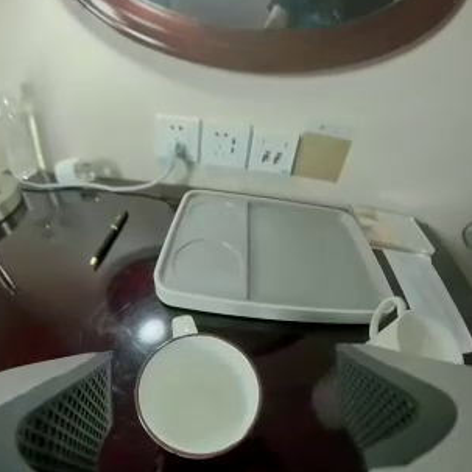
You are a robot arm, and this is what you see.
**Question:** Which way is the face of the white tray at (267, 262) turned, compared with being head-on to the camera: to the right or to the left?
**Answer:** Right.

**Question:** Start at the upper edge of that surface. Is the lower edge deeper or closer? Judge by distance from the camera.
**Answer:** Closer.

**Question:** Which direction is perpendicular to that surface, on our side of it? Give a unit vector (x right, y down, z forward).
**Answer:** x=0.17, y=-0.73, z=-0.66

